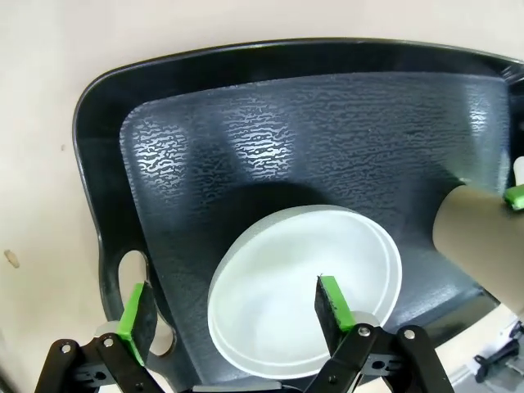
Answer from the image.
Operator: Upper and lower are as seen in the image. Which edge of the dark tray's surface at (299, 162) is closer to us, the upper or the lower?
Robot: Upper.
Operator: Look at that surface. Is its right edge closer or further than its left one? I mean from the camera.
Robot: Further.
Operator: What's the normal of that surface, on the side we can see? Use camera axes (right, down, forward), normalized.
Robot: (0.22, 0.27, -0.94)
